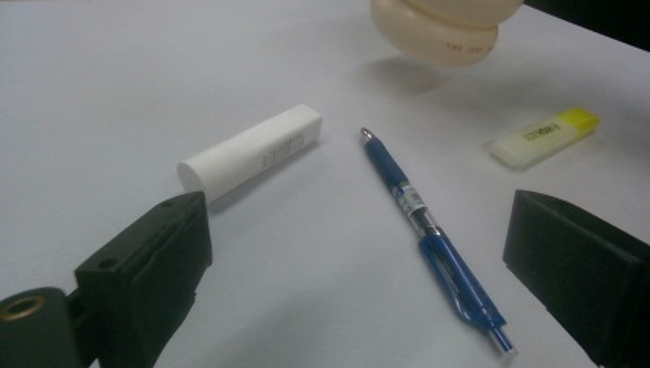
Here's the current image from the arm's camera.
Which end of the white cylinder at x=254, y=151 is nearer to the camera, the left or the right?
The left end.
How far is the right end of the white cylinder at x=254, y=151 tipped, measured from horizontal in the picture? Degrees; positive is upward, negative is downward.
29
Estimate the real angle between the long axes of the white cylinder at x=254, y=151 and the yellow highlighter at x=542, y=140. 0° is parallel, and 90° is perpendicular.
19°.
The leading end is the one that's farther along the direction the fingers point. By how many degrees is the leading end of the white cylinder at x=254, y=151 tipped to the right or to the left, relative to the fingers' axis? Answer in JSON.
{"direction": "right", "degrees": 39}
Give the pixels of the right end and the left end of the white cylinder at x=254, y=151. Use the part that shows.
x=321, y=115 and x=184, y=190
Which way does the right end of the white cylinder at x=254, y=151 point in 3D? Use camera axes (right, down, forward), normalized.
[0.61, -0.47, 0.64]
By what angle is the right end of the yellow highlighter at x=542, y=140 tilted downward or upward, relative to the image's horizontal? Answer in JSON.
{"direction": "up", "degrees": 26}
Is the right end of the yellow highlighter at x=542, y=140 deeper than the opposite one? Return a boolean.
True
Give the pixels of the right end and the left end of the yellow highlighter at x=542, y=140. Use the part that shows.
x=596, y=114 and x=495, y=162
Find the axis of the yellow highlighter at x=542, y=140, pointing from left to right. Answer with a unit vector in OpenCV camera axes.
[0.84, -0.32, 0.44]
